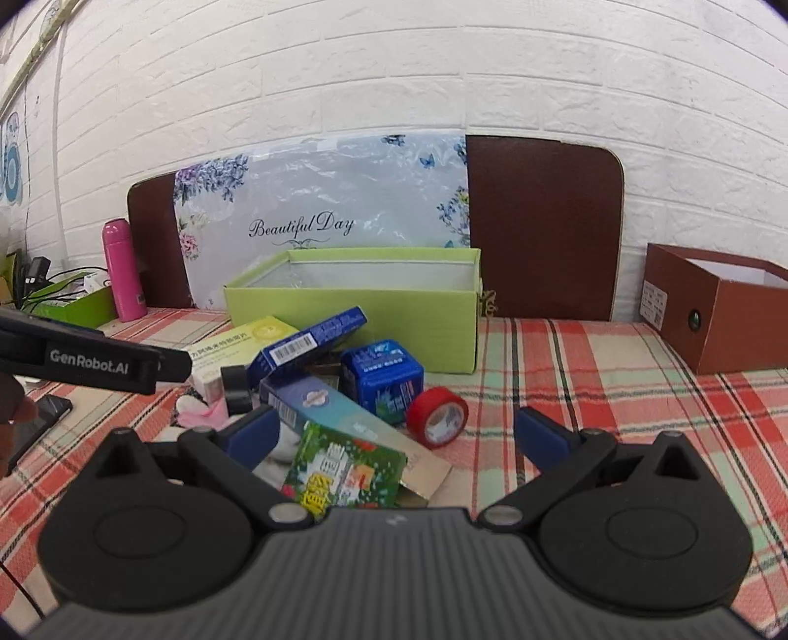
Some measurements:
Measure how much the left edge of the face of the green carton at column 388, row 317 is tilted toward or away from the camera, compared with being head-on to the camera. 16° away from the camera
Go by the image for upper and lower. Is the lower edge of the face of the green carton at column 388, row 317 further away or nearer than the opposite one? further away
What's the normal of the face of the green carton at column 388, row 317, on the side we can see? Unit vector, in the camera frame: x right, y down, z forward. x=-0.23, y=0.44, z=-0.87
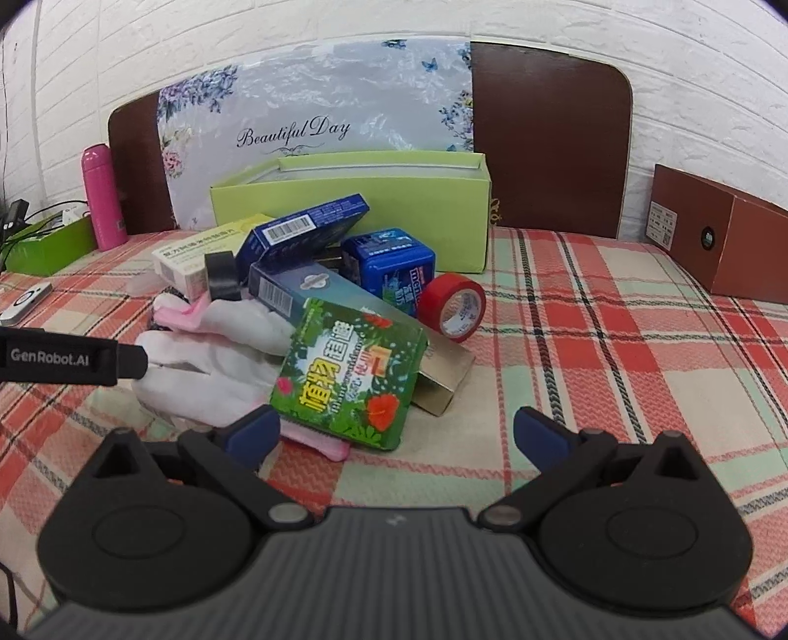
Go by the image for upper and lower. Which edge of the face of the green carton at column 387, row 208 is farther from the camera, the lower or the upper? the lower edge
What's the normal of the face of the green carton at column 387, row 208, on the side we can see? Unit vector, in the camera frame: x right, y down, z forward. x=-0.19, y=0.57, z=-0.80
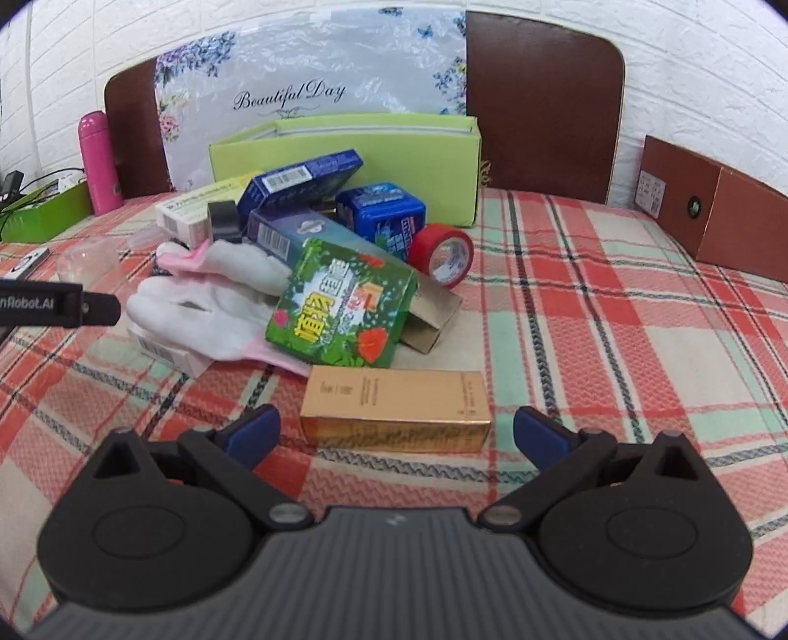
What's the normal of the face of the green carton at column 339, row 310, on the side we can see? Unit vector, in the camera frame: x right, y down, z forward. x=-0.04, y=-0.22, z=-0.97
